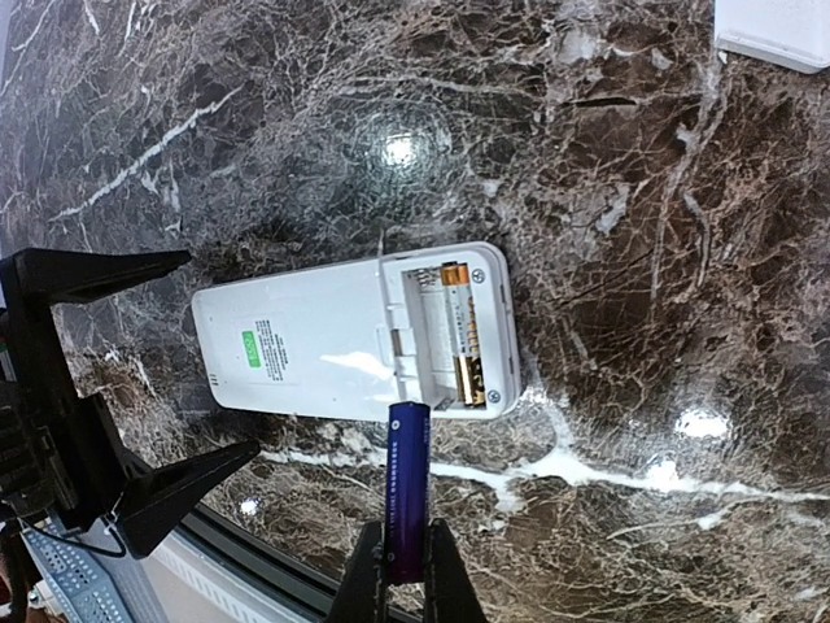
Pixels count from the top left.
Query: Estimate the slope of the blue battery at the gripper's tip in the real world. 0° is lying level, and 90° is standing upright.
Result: 25°
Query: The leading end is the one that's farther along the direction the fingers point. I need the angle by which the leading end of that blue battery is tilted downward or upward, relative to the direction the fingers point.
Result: up by 51°
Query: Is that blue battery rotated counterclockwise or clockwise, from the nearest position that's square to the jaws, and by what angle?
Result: CW by 3°
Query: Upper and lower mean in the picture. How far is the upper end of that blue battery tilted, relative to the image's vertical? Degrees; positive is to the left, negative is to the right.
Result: -2
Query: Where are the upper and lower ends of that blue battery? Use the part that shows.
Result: (410, 402) and (402, 585)
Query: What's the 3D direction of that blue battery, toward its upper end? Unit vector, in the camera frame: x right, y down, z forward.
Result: x=0.03, y=-0.97, z=0.23
